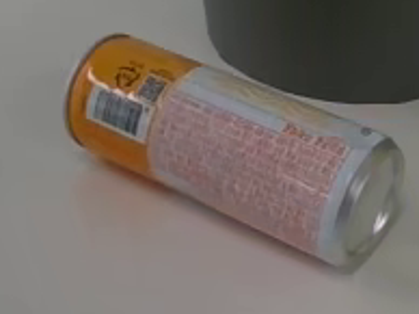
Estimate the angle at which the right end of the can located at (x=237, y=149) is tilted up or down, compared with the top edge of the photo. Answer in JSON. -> {"direction": "down", "degrees": 25}
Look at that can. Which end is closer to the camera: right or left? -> the right end
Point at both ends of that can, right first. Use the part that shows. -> (x=393, y=224) and (x=74, y=72)
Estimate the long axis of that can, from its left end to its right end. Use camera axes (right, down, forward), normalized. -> (0.79, 0.38, -0.48)
